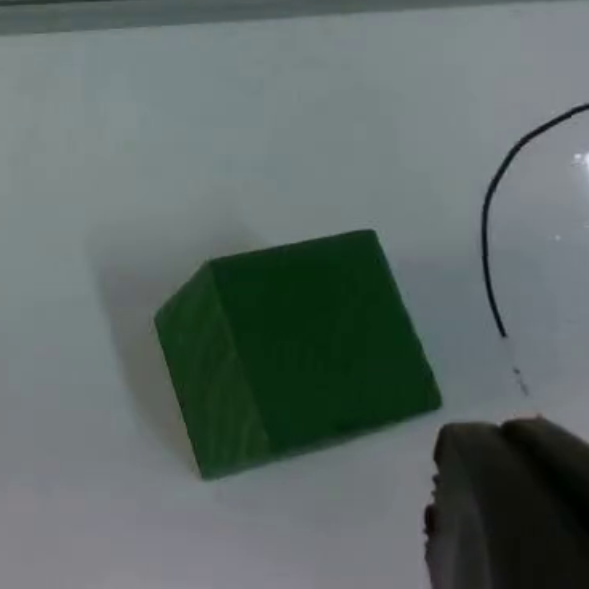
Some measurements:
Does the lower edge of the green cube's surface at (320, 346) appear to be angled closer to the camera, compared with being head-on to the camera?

yes

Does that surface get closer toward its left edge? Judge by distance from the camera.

yes

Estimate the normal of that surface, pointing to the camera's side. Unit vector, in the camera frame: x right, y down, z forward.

x=0.34, y=-0.34, z=-0.88

